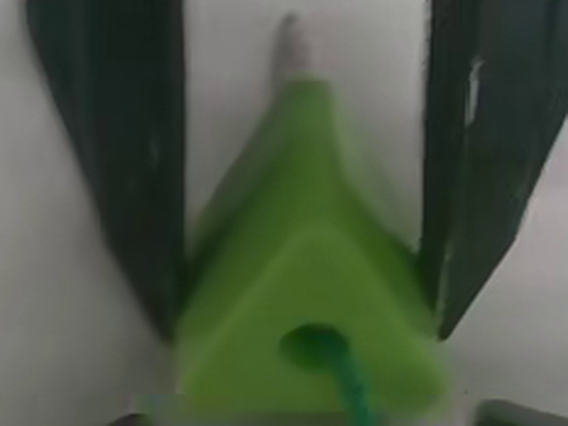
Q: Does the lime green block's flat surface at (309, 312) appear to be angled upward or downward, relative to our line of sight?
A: down
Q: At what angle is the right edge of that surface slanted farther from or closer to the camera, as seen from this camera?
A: 5 deg farther
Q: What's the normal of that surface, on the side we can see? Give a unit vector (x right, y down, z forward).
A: (0.04, 0.51, -0.86)
